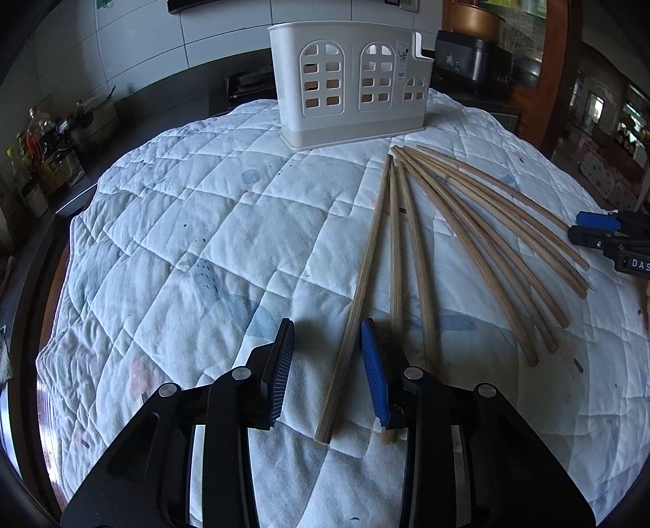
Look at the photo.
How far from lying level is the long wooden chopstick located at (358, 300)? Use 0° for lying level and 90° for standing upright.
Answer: 1 deg
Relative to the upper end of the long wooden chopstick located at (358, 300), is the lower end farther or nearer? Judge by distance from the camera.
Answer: nearer
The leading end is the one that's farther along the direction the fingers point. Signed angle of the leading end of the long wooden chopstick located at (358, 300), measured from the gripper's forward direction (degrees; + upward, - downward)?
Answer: 37
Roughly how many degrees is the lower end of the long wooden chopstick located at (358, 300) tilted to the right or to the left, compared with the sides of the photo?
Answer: 13 deg to the left
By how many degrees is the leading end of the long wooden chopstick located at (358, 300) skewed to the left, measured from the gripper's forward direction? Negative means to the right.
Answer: -19
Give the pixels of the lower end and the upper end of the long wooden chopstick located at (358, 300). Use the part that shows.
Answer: (319, 442) and (388, 154)
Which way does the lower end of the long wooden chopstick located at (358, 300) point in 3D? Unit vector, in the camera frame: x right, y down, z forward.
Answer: (-0.27, 0.77, -0.58)
